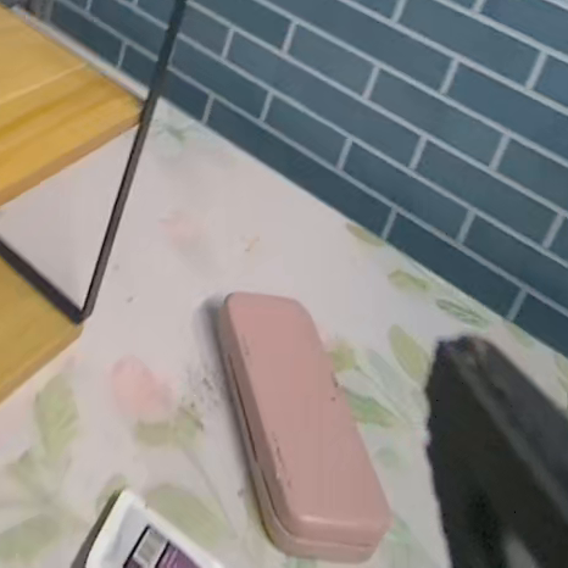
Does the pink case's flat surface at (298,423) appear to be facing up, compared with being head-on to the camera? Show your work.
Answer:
Normal (right, down, forward): [0.34, -0.72, -0.61]
Result: yes
